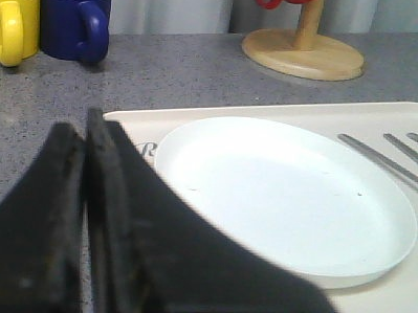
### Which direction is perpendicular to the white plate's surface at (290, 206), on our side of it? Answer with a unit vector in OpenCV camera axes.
x=0.14, y=-0.83, z=-0.54

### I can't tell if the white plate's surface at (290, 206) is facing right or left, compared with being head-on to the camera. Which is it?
Right.

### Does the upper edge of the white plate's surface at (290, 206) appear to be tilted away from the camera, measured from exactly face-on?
Yes.

